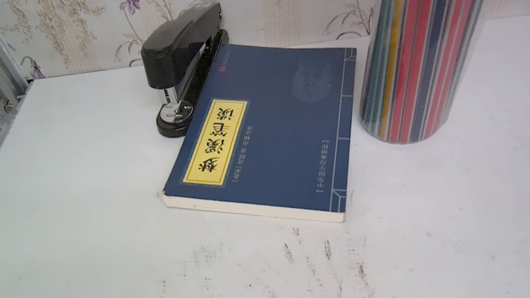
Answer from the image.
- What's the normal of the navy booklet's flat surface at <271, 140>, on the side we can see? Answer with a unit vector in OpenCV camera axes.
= [-0.07, -0.76, -0.64]
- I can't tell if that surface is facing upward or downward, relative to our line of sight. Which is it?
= up
